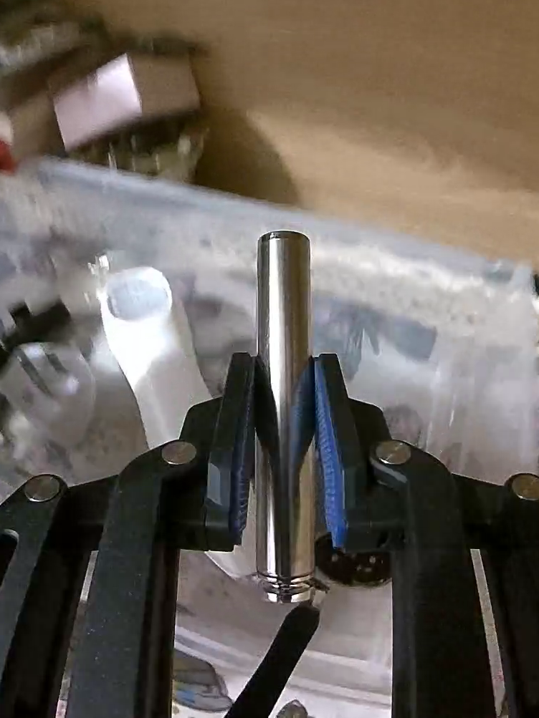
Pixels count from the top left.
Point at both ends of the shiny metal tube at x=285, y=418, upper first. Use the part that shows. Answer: x=283, y=231 and x=285, y=602
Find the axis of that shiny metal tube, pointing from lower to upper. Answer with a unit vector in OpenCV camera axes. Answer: (0.00, -0.99, 0.13)
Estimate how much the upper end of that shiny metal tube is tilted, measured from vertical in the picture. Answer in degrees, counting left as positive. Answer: 0
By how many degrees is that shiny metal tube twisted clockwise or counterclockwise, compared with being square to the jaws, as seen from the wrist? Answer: 0°
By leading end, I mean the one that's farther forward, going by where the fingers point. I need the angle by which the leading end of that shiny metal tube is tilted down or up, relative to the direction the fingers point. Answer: 55° up
